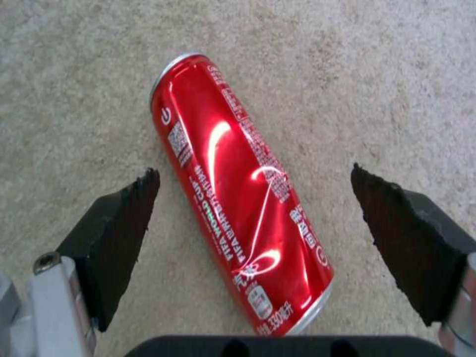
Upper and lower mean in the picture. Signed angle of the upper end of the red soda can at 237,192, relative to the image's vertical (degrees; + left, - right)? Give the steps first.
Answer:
Ends: upper 169,64; lower 308,323
Result: 28
